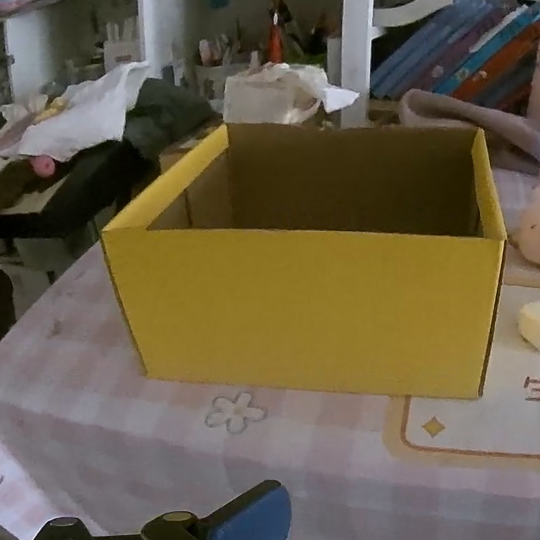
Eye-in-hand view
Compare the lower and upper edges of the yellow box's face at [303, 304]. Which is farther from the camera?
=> The lower edge.
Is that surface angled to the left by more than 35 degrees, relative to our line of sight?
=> No.
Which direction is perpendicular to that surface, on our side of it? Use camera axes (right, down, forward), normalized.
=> [-0.26, 0.54, -0.80]
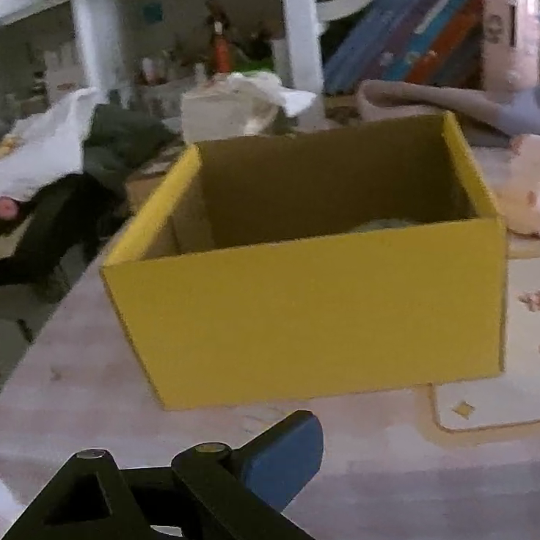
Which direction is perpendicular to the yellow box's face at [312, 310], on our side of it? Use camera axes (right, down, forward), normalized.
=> [-0.12, 0.55, -0.83]
